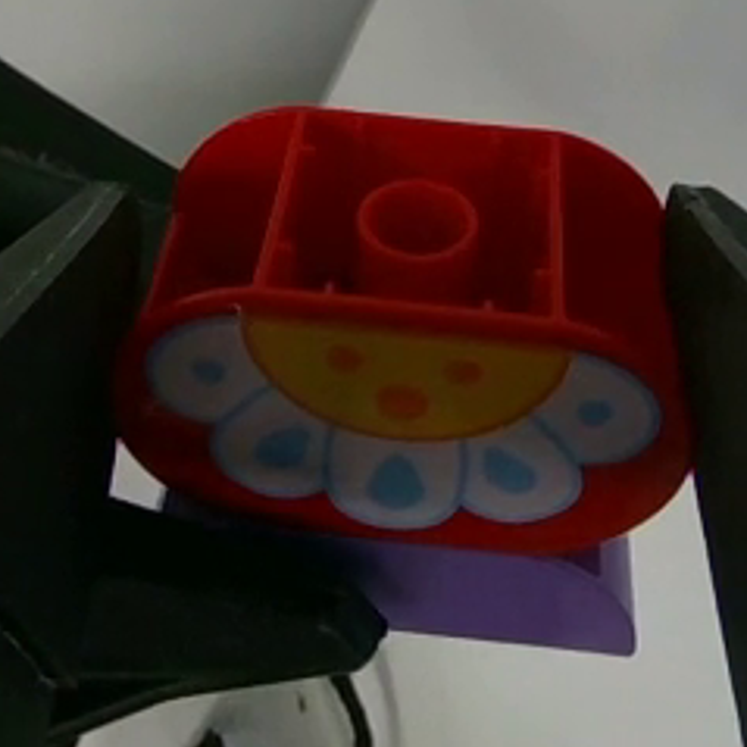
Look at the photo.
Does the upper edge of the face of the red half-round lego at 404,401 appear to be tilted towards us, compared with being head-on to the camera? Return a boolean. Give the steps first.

Normal (right, down, forward): (-0.12, 0.70, -0.71)
Result: True

